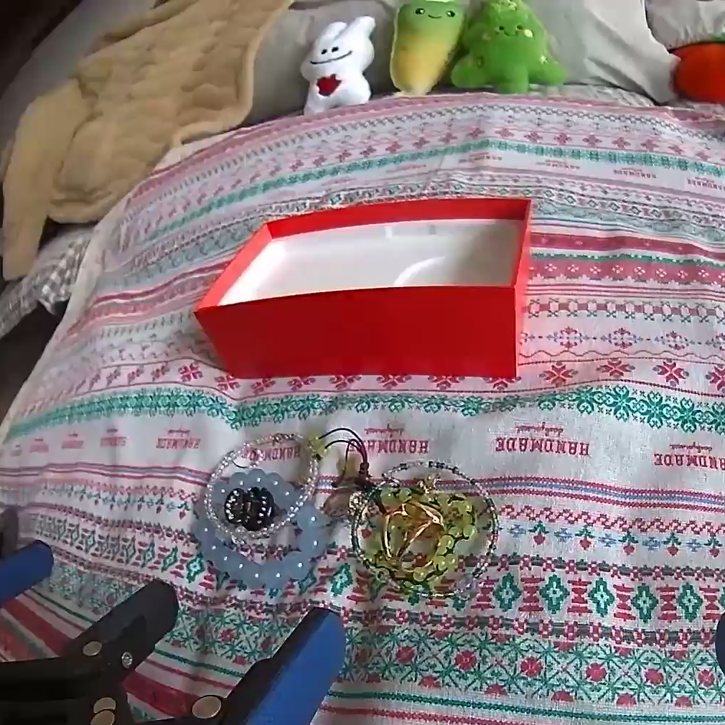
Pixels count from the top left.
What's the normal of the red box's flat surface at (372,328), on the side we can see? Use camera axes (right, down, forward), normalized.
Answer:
[-0.29, 0.72, -0.63]
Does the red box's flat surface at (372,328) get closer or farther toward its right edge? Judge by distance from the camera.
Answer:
Closer.
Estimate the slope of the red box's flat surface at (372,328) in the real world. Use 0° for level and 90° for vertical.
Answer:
89 degrees.
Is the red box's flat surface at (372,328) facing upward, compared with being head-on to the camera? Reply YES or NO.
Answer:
NO
